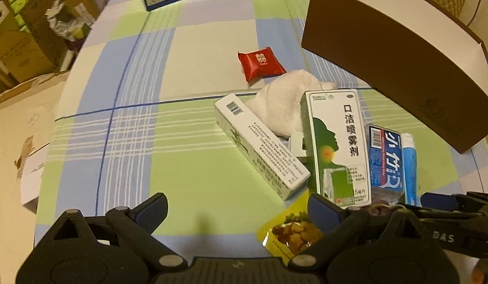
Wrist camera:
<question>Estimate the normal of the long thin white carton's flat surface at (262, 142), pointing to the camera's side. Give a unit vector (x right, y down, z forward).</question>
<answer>[-0.03, -0.47, -0.88]</answer>
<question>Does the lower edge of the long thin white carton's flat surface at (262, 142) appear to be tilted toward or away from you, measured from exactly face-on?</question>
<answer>Toward.</answer>
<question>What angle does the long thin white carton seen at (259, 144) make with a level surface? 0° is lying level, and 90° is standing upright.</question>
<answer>1°.</answer>
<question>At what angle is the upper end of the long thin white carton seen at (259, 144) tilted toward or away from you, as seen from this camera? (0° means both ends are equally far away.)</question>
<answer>Away by 20°.</answer>
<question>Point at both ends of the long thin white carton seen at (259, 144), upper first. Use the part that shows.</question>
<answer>(219, 98) and (298, 190)</answer>
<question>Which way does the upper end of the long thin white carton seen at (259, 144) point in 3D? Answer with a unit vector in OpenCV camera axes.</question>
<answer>[-0.60, -0.71, 0.37]</answer>
